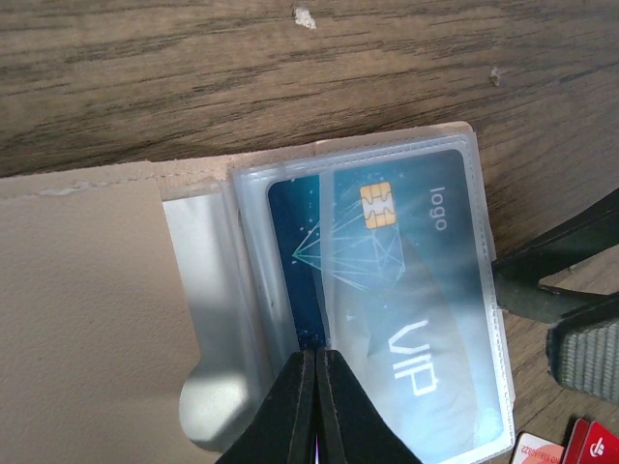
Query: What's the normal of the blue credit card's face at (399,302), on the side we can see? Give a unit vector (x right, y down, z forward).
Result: x=0.24, y=0.05, z=-0.97
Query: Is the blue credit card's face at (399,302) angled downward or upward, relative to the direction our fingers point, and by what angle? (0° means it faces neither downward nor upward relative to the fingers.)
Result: Up by 21°
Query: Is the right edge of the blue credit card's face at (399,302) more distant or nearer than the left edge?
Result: More distant
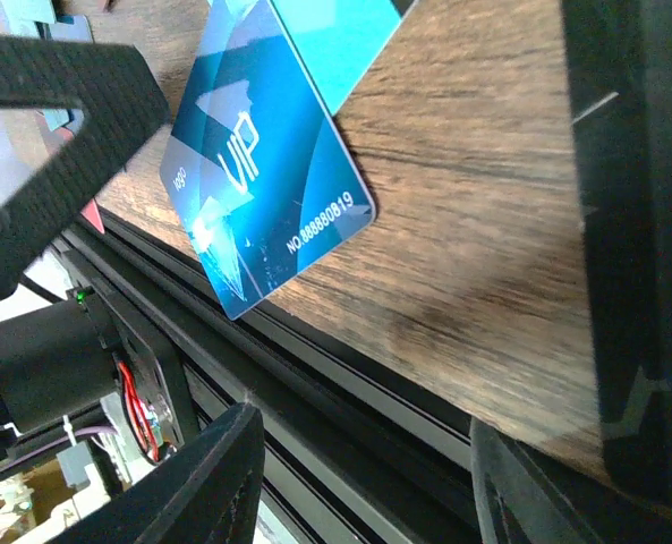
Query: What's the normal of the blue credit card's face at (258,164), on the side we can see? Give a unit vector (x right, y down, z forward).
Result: x=-0.76, y=0.33, z=-0.56
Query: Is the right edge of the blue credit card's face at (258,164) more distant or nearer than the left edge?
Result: Nearer
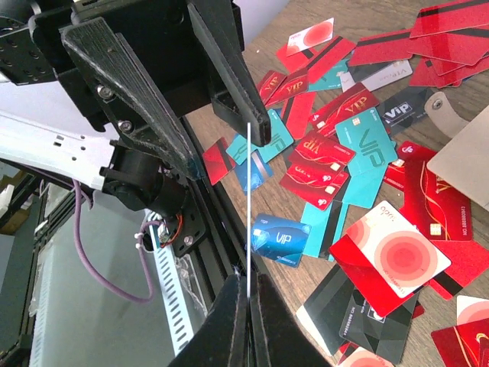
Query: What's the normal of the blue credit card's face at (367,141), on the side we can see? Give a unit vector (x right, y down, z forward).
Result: x=-0.57, y=-0.43, z=-0.70
